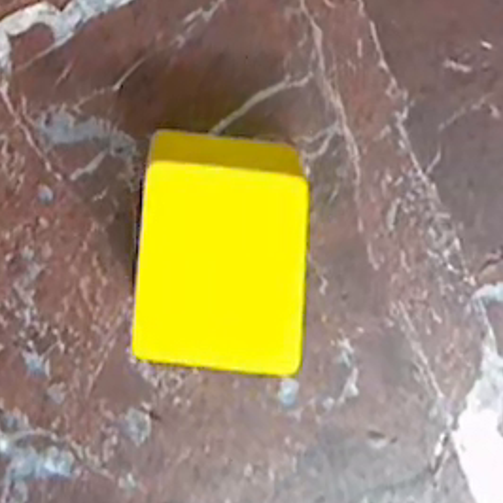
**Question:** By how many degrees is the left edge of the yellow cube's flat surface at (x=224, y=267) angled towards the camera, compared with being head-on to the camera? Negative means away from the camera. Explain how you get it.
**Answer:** Normal (right, down, forward): (0.05, 0.23, -0.97)
Result: 2

